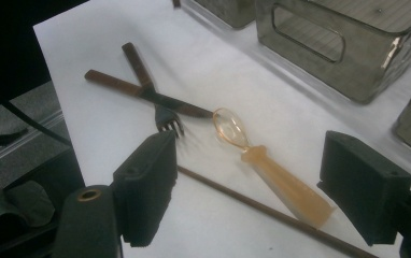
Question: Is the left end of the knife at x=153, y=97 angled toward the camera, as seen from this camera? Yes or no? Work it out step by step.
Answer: Ends: left x=86, y=72; right x=211, y=118
Axis, right to left (right, down, forward): [-0.83, -0.32, 0.45]
Result: No

